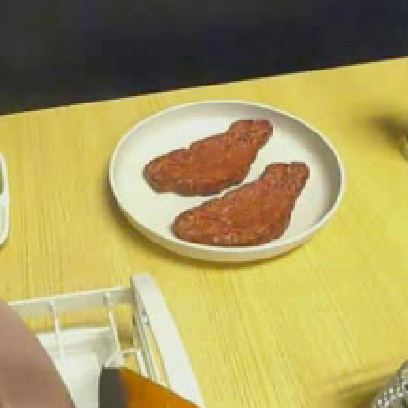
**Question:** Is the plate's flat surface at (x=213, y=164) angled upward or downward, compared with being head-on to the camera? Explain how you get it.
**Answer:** Normal (right, down, forward): (0.04, -0.68, -0.73)
Result: Up.

